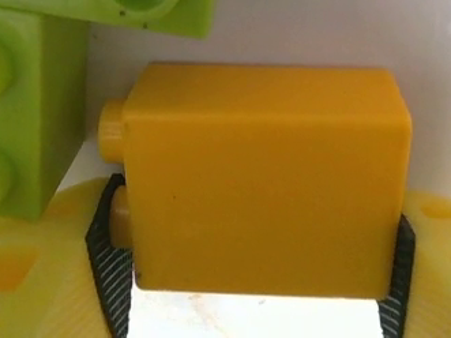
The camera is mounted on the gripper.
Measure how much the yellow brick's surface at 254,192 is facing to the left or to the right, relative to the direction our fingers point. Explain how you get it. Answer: Normal (right, down, forward): [-0.08, 0.57, -0.82]
Fingers: [0.04, -0.67, 0.74]
Result: 2° left
